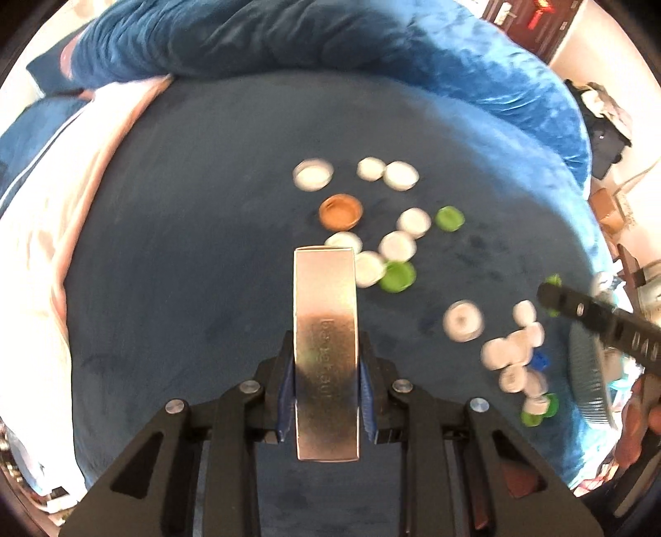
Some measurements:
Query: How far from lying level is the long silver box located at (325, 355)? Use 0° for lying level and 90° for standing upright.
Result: 8°.
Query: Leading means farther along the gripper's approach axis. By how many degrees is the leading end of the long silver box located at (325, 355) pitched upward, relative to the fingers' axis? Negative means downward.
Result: 59
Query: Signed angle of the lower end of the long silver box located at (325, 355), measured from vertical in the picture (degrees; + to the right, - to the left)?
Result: 1
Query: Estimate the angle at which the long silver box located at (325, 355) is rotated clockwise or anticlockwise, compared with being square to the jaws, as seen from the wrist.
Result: 2° anticlockwise.
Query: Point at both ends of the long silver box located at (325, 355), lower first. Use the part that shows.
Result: (327, 462) and (323, 246)
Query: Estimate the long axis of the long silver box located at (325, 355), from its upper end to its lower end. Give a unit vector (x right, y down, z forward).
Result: x=0.02, y=0.96, z=-0.29
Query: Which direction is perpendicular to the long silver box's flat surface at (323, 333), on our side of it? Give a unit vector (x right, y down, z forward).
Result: x=0.04, y=-0.31, z=-0.95
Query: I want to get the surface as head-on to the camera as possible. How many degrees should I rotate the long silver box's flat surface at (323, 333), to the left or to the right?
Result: Turn it 1° left.
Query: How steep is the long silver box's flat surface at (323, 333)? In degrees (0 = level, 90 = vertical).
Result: 9°.
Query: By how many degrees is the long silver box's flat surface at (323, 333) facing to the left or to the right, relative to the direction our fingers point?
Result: 2° right.
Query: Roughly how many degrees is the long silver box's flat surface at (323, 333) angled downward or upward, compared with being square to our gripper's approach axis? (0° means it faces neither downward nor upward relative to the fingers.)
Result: 32° up.
